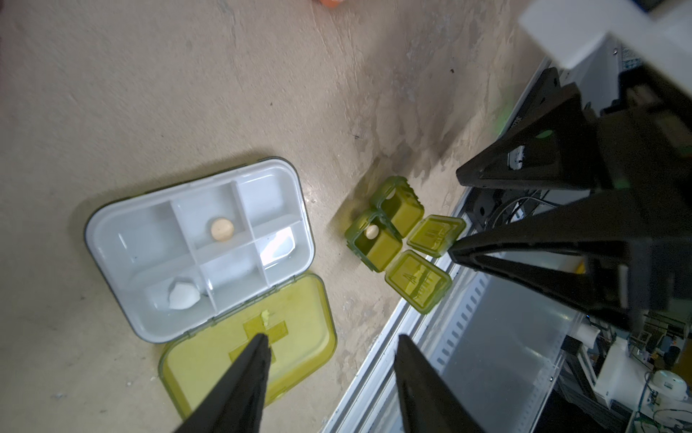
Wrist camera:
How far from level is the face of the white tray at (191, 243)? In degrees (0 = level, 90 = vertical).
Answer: 4 degrees
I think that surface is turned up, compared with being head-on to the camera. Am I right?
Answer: no
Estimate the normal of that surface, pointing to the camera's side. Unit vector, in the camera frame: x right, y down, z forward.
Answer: x=0.51, y=0.24, z=-0.83
